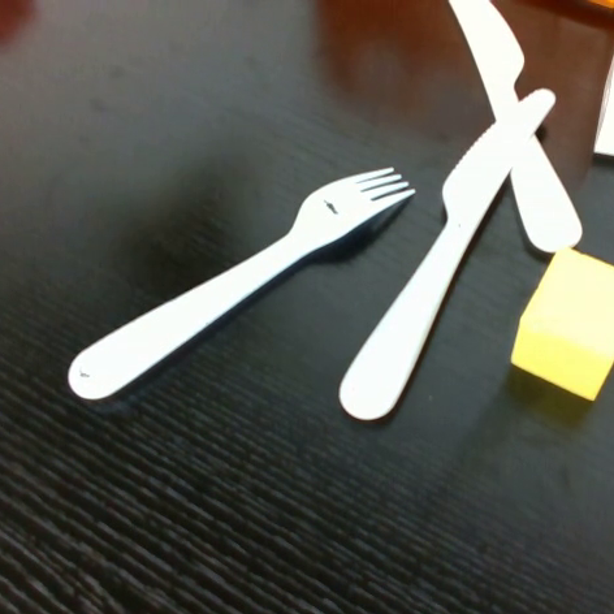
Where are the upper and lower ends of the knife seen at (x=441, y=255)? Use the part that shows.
(x=530, y=80) and (x=358, y=419)
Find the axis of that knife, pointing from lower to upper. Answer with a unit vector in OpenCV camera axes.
[0.46, -0.80, 0.39]
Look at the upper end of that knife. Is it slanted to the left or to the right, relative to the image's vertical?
right
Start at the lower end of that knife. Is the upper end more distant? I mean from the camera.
yes
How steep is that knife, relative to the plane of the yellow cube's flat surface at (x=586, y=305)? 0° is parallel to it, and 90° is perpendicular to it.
4°
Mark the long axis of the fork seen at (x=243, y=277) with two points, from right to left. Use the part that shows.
(x=401, y=169) and (x=74, y=391)
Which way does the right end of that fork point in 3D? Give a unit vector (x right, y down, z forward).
[0.80, -0.57, 0.16]
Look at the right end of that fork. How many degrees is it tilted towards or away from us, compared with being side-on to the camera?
7° away
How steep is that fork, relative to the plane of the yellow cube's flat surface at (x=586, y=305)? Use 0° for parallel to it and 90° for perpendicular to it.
0°
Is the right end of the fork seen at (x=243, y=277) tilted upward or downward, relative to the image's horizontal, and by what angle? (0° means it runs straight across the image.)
34° up
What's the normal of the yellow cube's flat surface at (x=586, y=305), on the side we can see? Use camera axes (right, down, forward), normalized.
[-0.15, -0.44, -0.89]
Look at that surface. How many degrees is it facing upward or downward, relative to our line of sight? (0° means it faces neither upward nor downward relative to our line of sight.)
27° up
